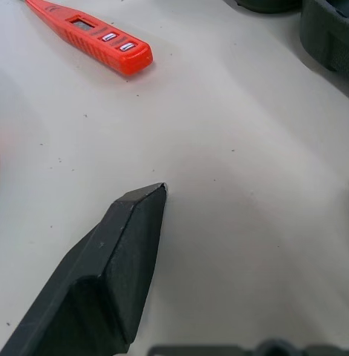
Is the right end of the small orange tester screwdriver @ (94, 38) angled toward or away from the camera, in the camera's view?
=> toward
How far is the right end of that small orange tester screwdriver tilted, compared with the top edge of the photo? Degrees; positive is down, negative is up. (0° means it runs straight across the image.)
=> 26
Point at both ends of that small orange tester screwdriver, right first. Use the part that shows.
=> (150, 65) and (24, 3)
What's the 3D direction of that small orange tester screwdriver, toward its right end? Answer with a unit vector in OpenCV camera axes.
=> (0.69, 0.48, -0.53)
